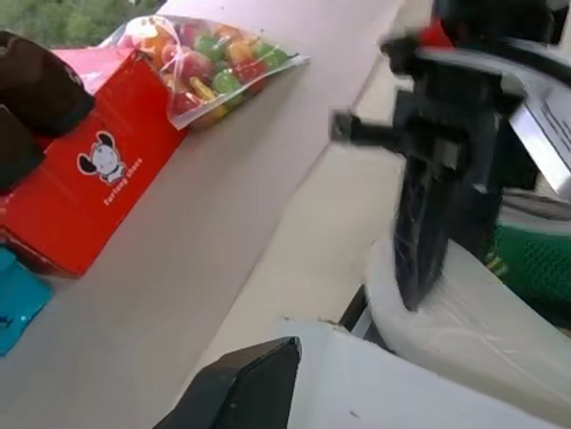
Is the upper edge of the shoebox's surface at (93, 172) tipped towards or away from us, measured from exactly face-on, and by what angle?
towards by 2 deg

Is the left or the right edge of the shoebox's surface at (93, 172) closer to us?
left

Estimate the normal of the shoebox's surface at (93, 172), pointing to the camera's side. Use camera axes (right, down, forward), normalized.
x=0.79, y=0.09, z=-0.60

